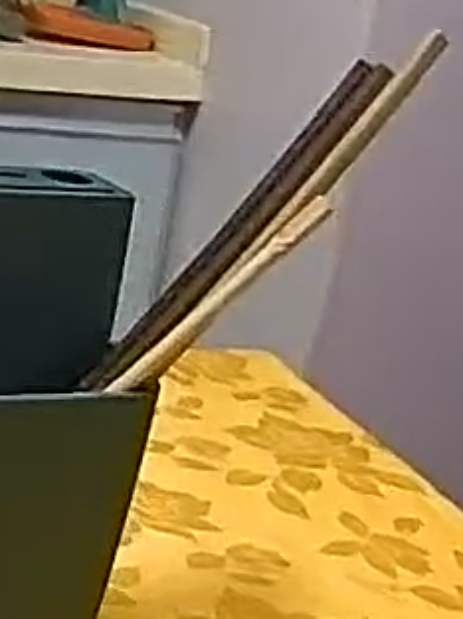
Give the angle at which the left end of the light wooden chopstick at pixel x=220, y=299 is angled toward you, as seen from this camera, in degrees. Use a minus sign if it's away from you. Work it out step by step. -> Ends: left x=112, y=399; right x=324, y=196
Axis, right to left (right, down, forward): x=-0.75, y=0.66, z=-0.01
Result: 1
